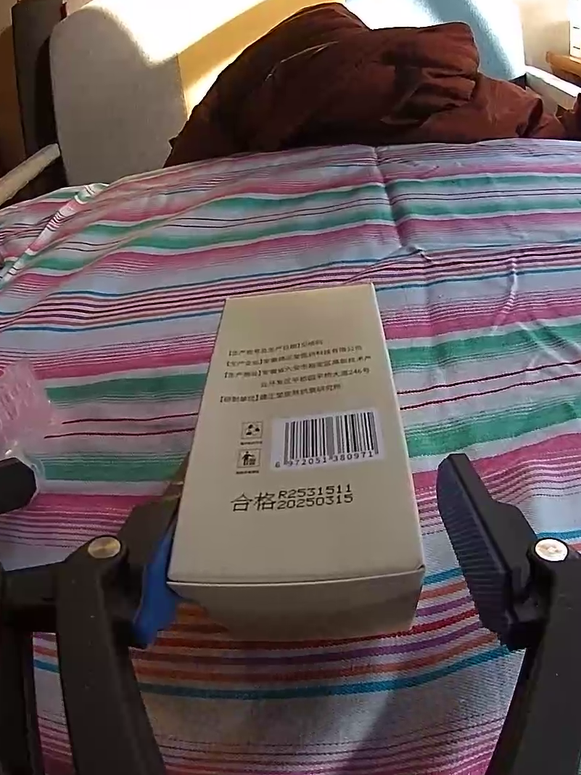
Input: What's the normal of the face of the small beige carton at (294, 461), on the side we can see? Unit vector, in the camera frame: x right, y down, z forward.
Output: (-0.16, -0.67, -0.72)
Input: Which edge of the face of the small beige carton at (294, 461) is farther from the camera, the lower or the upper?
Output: upper
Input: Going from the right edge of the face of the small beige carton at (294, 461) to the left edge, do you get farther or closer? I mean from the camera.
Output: farther
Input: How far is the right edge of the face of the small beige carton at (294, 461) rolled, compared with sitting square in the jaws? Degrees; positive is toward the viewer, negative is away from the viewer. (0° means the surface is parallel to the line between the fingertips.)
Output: 6
